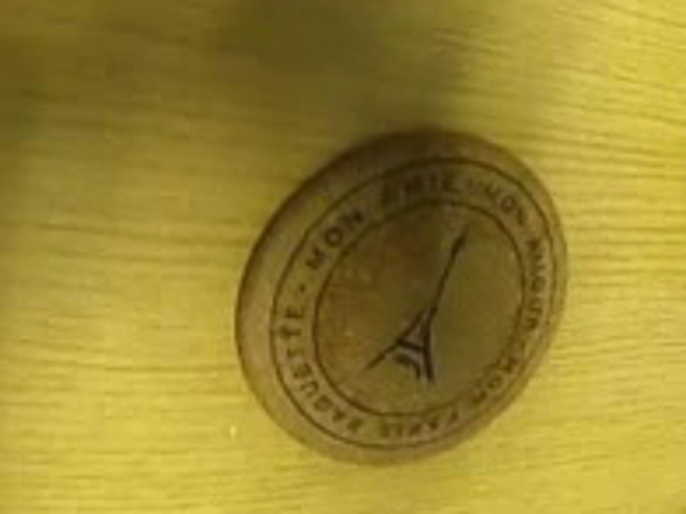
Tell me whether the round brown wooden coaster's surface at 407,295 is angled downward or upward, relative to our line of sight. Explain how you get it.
Normal (right, down, forward): [0.47, 0.37, -0.80]
Result: down
